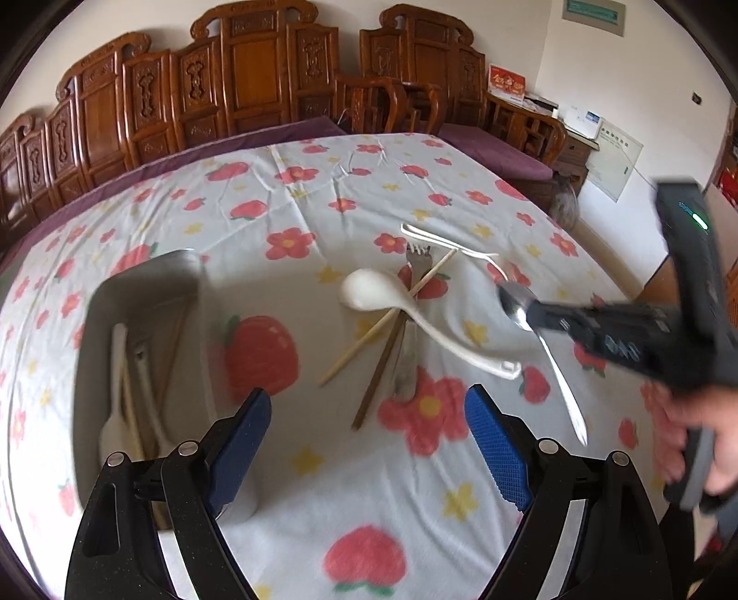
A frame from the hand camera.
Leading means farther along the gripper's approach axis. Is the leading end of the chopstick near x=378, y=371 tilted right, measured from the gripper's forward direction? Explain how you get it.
Ends: upper x=403, y=312; lower x=353, y=430
Axis, lower to upper (right, down, forward): (0.36, -0.69, 0.63)
Fingers: (-0.01, -0.22, 0.98)
Result: Yes.
